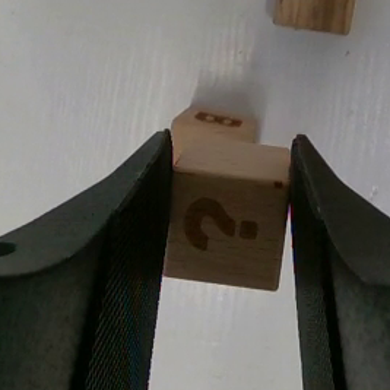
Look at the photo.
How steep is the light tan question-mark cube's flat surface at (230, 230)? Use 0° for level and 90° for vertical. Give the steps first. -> Normal (right, down, forward): [-0.21, 0.32, -0.92]
Up: [-0.20, 0.32, -0.93]
Result: 0 degrees.
